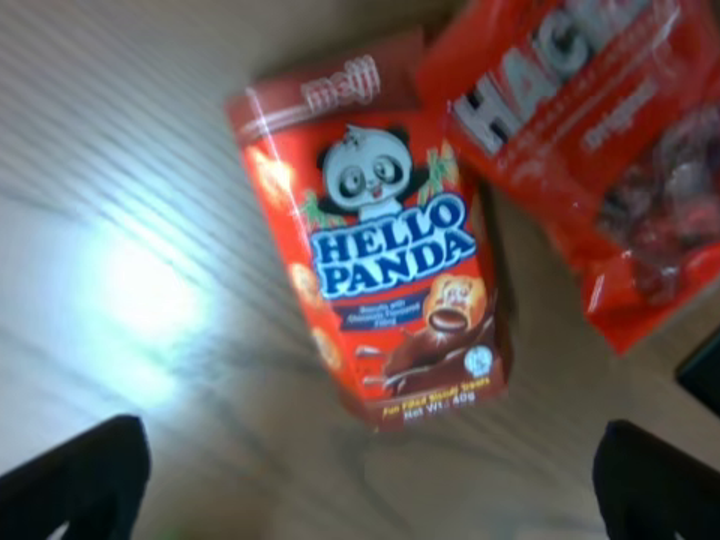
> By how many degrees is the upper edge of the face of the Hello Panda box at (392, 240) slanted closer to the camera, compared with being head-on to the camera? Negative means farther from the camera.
18
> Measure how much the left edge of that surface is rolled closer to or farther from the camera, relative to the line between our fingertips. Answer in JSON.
{"direction": "closer", "degrees": 5}
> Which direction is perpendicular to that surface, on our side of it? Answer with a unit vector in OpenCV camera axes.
x=0.07, y=0.36, z=-0.93
